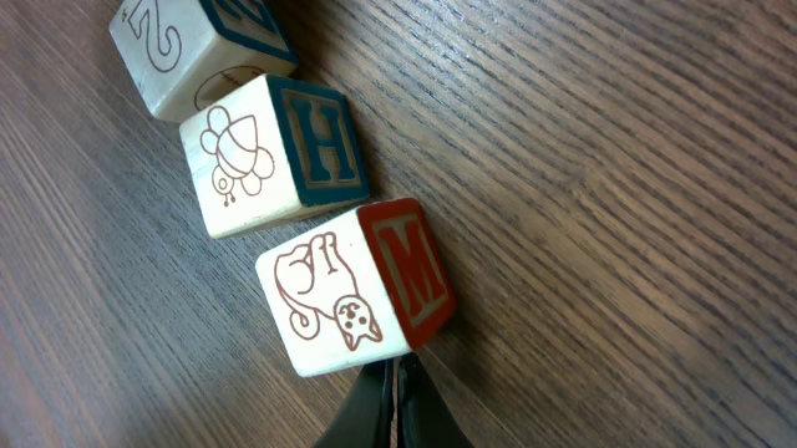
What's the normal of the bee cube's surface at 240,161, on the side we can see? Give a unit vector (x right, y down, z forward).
[-0.44, 0.13, -0.89]
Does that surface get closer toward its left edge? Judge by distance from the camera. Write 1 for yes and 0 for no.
0
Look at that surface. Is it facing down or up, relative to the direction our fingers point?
Up
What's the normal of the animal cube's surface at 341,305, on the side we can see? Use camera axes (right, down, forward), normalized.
[-0.40, 0.06, -0.91]
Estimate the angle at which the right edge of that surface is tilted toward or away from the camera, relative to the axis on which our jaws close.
Toward the camera by 24°
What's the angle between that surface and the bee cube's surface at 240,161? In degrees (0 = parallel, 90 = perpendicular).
5°
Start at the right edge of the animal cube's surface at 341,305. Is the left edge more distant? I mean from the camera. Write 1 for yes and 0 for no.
1
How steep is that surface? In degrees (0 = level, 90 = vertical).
5°
